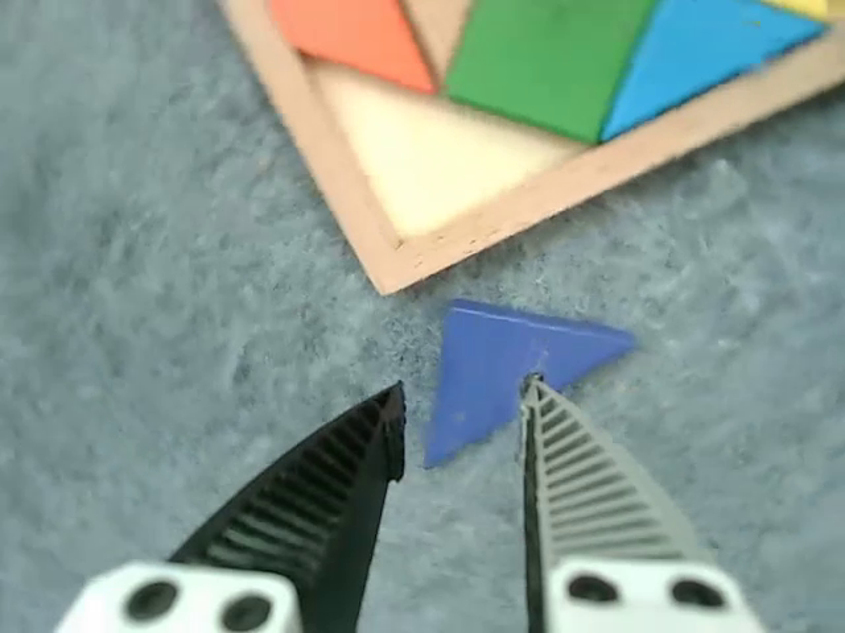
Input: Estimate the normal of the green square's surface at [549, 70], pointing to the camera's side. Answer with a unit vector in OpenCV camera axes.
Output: (-0.14, 0.29, -0.95)
